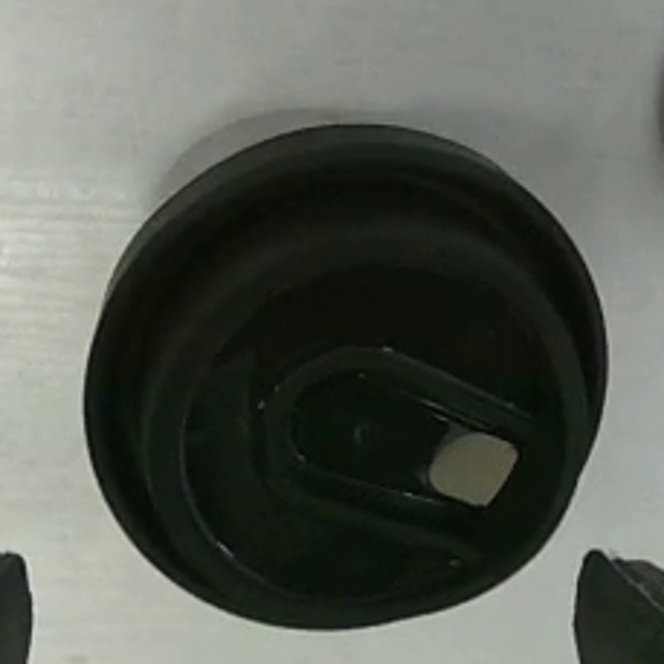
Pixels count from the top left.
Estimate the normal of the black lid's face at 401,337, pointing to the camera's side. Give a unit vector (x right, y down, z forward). (0.18, 0.38, -0.91)
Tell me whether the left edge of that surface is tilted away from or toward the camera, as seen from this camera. toward
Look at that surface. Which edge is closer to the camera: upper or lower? upper
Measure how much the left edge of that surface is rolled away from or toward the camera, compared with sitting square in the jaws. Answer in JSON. {"direction": "toward", "degrees": 9}
